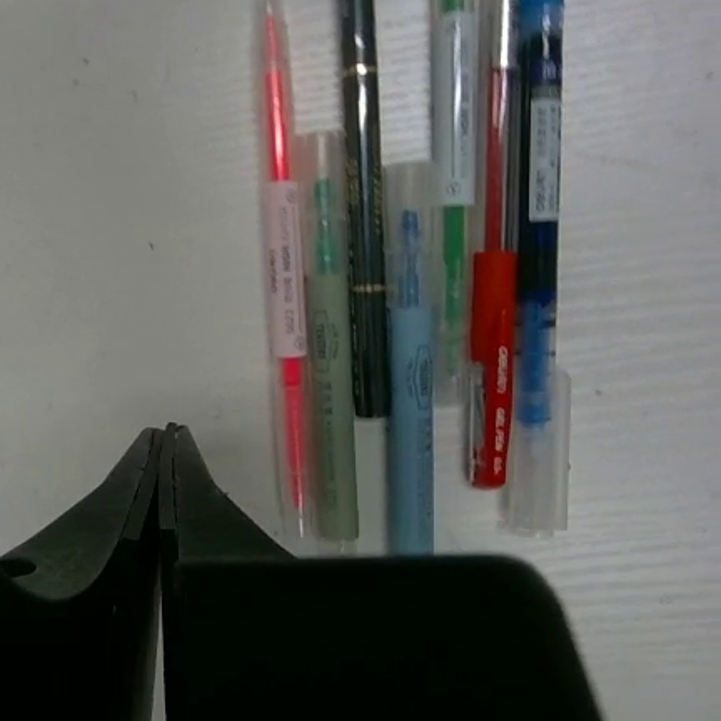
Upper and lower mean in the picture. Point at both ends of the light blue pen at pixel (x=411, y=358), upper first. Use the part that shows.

(x=411, y=163) and (x=411, y=554)

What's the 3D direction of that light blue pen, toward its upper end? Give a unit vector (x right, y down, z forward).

[-0.01, -0.99, -0.11]

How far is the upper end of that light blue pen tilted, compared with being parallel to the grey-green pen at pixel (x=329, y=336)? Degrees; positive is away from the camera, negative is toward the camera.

0

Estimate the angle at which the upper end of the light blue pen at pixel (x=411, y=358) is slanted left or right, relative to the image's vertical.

0°

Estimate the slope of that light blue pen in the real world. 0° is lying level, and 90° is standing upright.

1°

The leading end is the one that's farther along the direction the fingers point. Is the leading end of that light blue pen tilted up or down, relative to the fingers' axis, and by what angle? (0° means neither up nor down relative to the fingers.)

up by 45°

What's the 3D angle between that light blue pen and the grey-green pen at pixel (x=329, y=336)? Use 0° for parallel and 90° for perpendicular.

2°

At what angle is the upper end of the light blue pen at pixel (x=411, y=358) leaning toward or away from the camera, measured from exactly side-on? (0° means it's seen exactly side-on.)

toward by 6°

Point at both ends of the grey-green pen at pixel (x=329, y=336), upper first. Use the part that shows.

(x=320, y=132) and (x=337, y=539)

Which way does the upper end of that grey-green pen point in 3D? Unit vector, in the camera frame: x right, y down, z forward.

[-0.03, -0.99, -0.10]

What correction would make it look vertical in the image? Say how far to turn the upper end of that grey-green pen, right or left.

turn it right by 2°

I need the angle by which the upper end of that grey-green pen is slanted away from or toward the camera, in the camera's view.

toward by 4°

